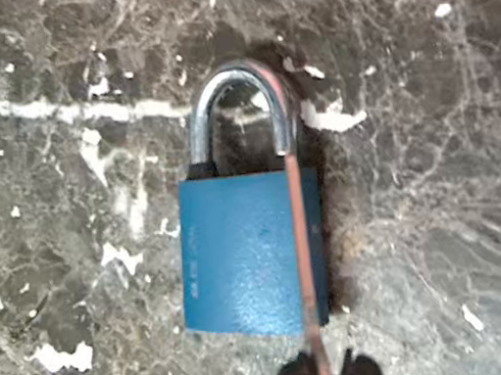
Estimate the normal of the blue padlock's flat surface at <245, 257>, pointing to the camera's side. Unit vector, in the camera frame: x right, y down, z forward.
(-0.60, 0.07, -0.80)
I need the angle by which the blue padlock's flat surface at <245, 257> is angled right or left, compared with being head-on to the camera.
left by 38°
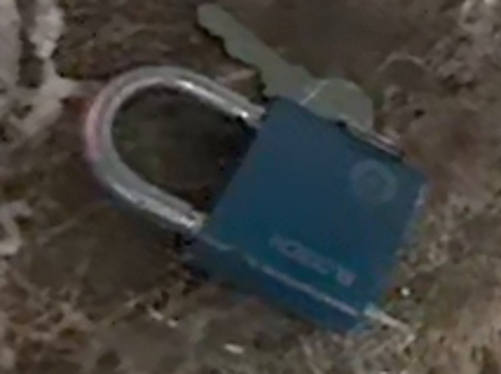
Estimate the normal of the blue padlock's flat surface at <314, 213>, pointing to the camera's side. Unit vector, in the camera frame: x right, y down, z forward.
(0.34, -0.38, -0.86)
